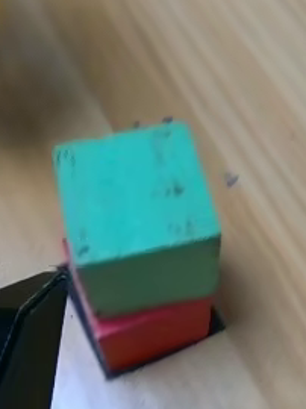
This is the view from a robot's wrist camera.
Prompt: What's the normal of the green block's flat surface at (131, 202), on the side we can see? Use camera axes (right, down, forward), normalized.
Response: (-0.08, -0.58, -0.81)

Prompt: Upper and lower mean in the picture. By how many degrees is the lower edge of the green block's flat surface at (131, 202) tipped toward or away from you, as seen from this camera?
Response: 36 deg toward

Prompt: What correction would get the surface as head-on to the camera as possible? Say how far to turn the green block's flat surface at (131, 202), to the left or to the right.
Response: turn it 8 deg right

